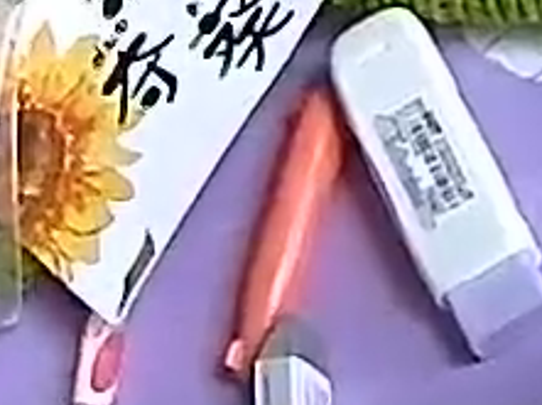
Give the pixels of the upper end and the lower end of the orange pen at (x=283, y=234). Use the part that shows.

(x=336, y=90) and (x=236, y=379)

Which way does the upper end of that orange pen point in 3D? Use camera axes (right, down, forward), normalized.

[0.37, -0.90, 0.21]

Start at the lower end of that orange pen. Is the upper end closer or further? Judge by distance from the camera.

Further.

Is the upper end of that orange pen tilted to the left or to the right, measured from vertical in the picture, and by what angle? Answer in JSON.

{"direction": "right", "degrees": 19}

